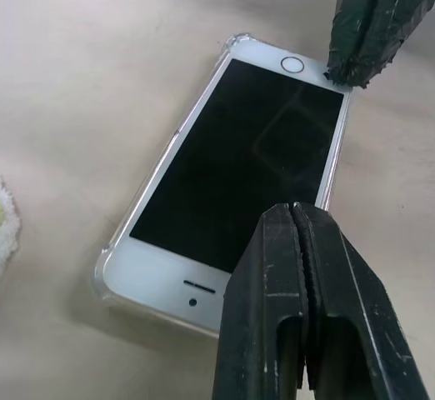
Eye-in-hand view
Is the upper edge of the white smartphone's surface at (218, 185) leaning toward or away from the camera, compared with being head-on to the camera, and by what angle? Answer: Away by 33 deg
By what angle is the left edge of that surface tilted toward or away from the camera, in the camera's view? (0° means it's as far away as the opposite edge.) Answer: 0 deg
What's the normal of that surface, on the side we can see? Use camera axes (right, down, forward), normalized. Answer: (0.00, -0.51, -0.86)
